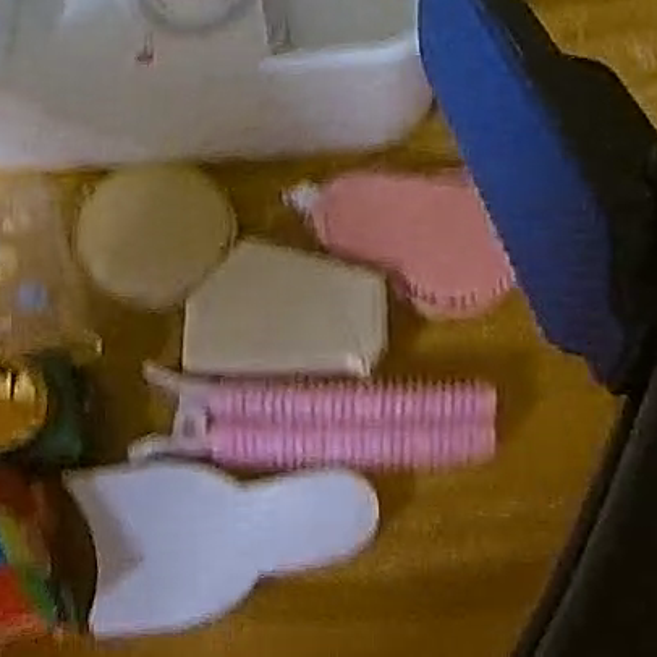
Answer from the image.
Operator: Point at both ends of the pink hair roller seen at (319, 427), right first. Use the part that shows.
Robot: (499, 424) and (140, 414)
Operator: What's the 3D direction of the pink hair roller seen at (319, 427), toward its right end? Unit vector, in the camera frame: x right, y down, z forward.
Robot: [1.00, 0.05, -0.03]
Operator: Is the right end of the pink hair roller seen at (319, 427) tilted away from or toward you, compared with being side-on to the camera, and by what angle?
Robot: 2 degrees toward me.
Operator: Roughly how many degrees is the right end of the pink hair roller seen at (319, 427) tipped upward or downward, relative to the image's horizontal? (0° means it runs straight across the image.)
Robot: 1 degree downward.
